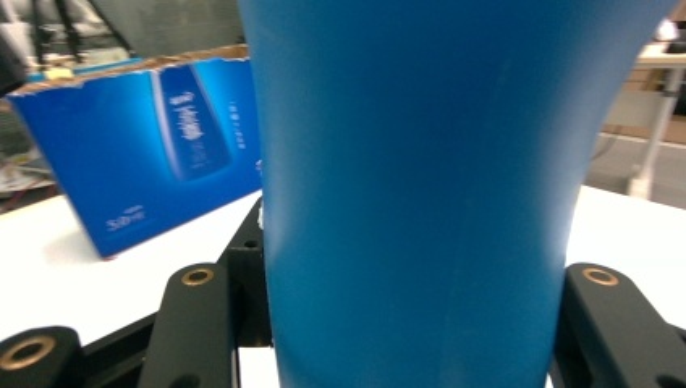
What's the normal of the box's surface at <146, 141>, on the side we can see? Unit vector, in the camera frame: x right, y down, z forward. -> (0.65, 0.31, -0.69)
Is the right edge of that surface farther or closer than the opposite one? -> farther
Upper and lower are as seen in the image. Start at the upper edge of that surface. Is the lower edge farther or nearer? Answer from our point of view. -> farther
